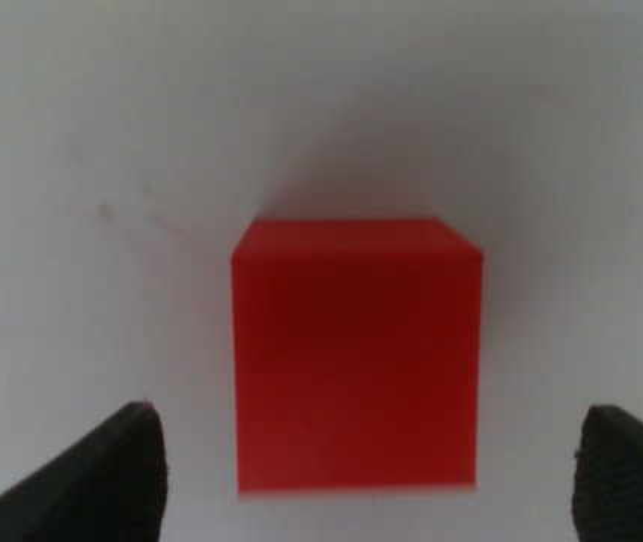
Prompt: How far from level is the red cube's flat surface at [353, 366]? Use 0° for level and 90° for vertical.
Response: 1 degree

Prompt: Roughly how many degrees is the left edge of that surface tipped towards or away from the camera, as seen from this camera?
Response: towards by 5 degrees

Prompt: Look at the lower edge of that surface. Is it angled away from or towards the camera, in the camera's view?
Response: away

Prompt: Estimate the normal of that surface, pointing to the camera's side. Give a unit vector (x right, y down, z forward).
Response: x=0.03, y=0.17, z=-0.98

